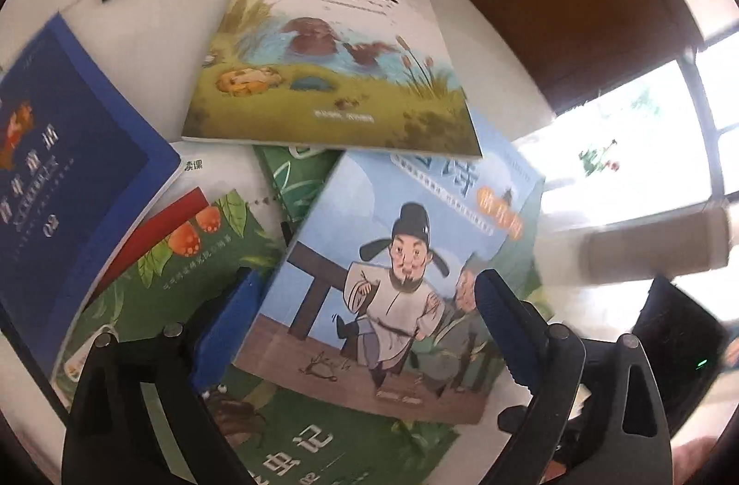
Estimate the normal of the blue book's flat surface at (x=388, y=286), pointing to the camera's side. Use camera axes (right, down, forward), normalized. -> x=0.41, y=-0.06, z=-0.91
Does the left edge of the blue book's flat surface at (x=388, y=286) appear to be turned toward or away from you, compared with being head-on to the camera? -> toward me
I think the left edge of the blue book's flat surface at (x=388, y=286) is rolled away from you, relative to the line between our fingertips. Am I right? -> no
